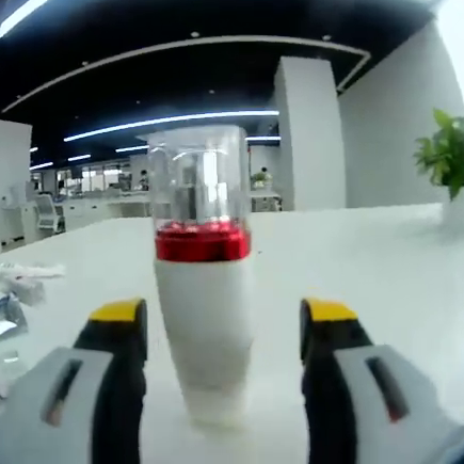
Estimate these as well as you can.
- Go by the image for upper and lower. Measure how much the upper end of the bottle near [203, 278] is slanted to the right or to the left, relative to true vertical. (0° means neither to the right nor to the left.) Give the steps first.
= Ends: upper [195, 126]; lower [218, 426]
Axis, lower to upper (right, down, forward): [-0.05, -0.99, -0.13]
Up: [-0.04, -0.98, -0.22]
Result: 0 degrees
